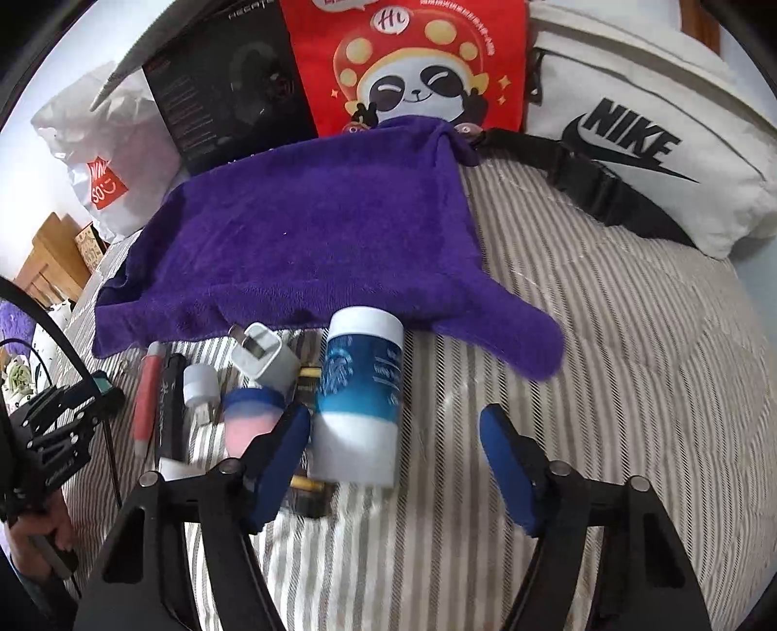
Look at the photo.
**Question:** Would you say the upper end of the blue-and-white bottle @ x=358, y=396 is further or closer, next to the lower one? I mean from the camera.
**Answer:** Further.

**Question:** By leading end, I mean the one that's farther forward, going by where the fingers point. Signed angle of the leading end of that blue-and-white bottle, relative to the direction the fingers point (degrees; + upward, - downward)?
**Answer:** 48

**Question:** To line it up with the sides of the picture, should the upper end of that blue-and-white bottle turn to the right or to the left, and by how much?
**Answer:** Turn it left by 7°.

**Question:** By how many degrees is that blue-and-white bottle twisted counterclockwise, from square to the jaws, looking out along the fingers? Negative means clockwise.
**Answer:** -6

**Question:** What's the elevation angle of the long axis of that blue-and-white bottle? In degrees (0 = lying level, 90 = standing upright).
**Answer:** 3°.

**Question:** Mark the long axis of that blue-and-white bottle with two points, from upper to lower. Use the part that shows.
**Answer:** x=370, y=307 and x=348, y=485

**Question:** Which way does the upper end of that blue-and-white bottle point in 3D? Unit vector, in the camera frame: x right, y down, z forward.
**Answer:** x=0.09, y=-0.86, z=0.50

